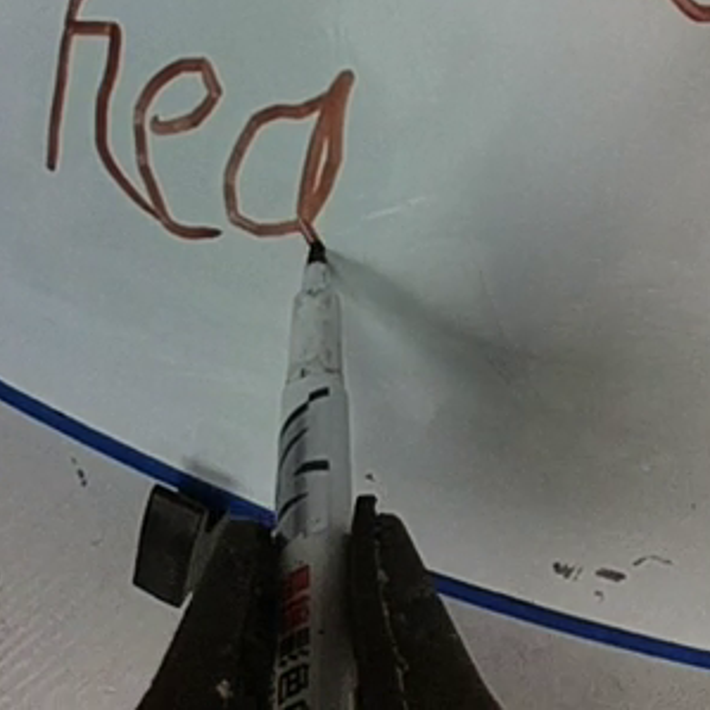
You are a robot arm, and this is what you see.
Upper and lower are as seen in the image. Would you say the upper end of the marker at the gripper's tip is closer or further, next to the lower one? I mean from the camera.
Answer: Further
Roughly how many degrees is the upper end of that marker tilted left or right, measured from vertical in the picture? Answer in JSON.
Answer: {"direction": "right", "degrees": 1}
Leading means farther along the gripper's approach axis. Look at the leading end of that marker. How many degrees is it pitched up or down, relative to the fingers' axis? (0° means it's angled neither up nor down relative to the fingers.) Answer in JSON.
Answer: {"direction": "down", "degrees": 2}
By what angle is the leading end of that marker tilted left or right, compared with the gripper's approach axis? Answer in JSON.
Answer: {"direction": "right", "degrees": 1}
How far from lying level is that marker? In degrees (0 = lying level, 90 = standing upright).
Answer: 28 degrees
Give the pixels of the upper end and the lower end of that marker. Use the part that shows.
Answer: x=317, y=241 and x=312, y=709
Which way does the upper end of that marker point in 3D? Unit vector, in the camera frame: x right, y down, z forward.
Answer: (-0.03, -0.63, 0.78)
